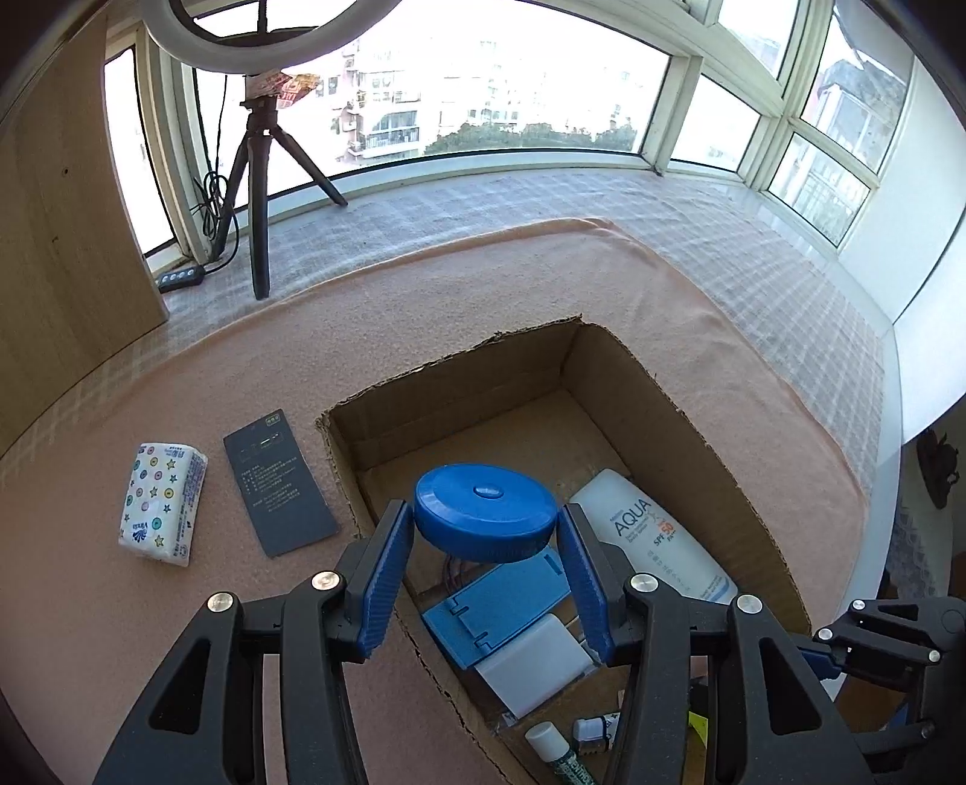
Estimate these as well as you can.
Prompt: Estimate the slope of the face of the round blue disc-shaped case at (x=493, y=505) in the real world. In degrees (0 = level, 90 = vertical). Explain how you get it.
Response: Normal (right, down, forward): x=0.19, y=-0.84, z=-0.50
Up: x=0.11, y=-0.59, z=-0.80
Result: 23 deg

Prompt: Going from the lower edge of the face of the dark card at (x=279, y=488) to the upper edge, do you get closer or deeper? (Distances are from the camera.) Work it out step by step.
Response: Normal (right, down, forward): x=0.11, y=-0.58, z=-0.80
Result: deeper

